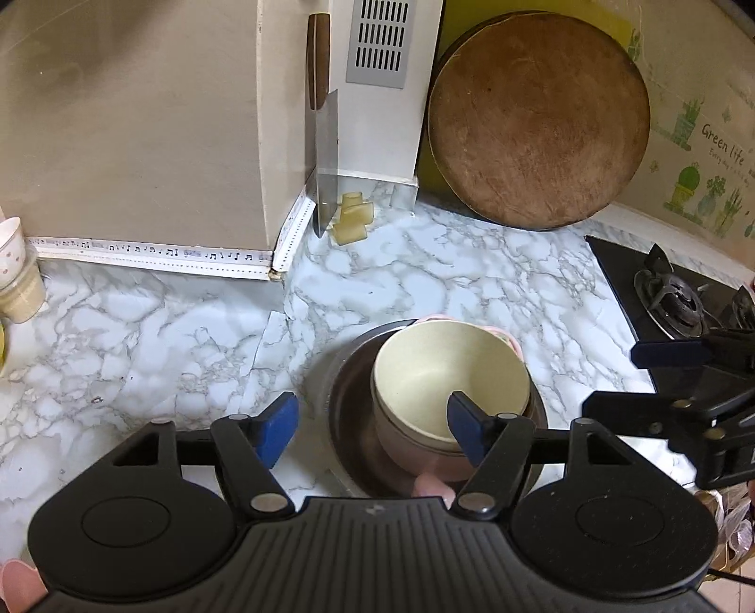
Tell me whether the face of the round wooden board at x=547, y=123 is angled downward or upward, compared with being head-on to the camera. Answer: Downward.
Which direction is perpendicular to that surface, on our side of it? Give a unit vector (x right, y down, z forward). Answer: (-0.01, 0.75, -0.66)
